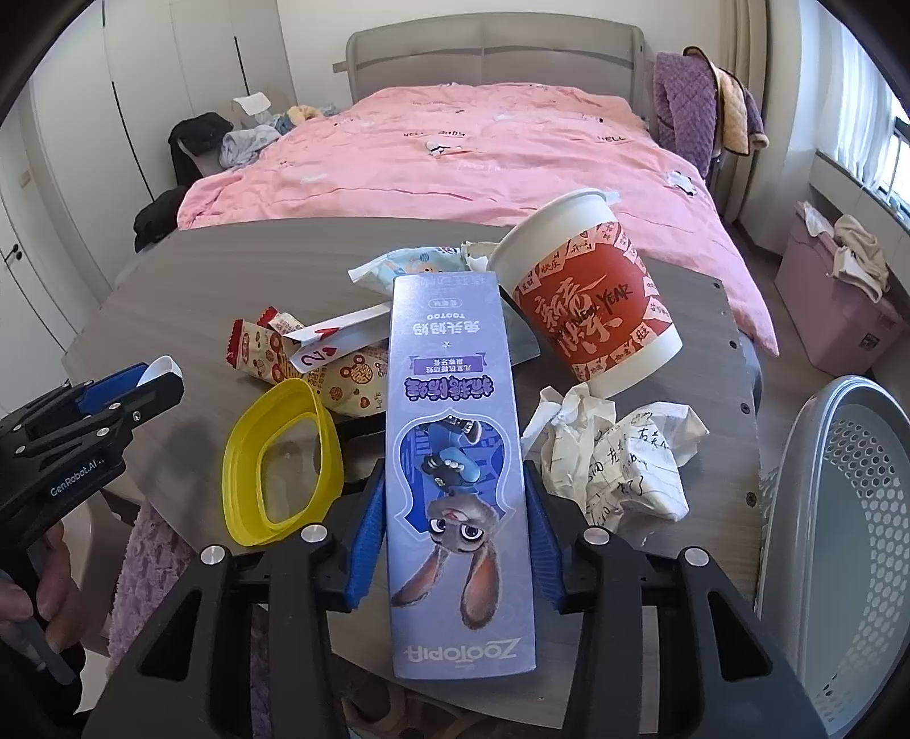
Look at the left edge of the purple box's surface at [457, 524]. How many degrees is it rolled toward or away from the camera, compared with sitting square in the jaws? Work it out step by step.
Normal (right, down, forward): [-0.01, -0.50, -0.87]
Line between the fingertips: [1.00, 0.00, 0.00]
Result: 1° away
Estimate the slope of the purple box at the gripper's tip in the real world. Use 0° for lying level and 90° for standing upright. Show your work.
Ends: upper [446, 272]; lower [467, 678]
Axis, lower to upper (right, down, forward): [-0.05, -0.87, 0.49]
Up: [-0.08, -0.63, -0.78]
Result: 10°
